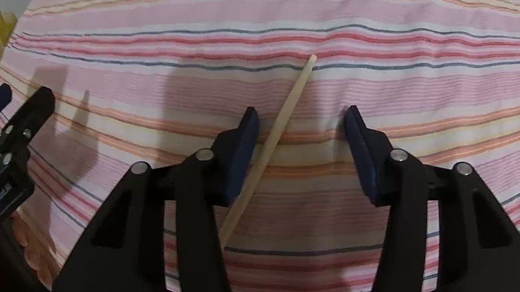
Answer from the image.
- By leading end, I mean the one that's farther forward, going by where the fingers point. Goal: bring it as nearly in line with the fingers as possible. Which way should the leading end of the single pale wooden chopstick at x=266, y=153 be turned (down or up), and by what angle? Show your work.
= Ends: upper x=314, y=54; lower x=217, y=249
Axis, lower to upper (right, down, forward): (0.45, -0.88, 0.14)
Fingers: (0.15, -0.62, 0.77)
Result: turn it 39 degrees down
